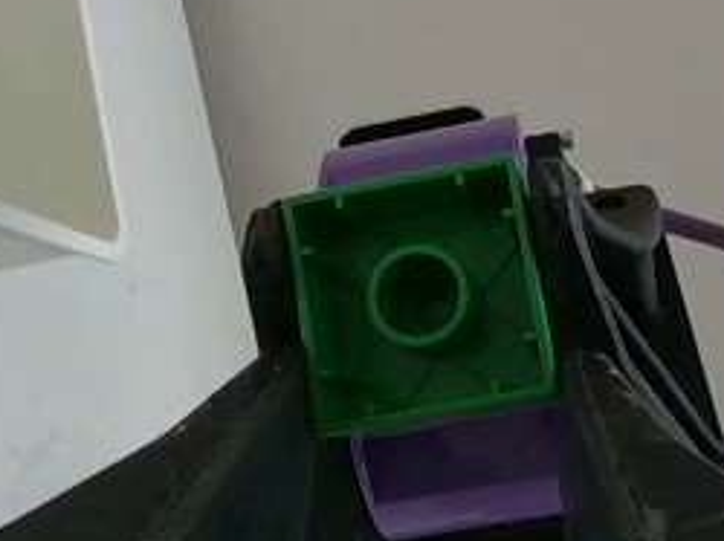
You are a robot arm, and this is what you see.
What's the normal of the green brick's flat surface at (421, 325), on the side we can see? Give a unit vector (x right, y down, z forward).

[-0.26, -0.13, -0.96]

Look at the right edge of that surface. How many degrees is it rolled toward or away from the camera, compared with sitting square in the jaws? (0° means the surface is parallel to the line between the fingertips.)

8 deg toward the camera

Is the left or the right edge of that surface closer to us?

The right edge

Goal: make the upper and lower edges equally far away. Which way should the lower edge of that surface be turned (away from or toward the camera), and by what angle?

Turn it 5 deg away from the camera

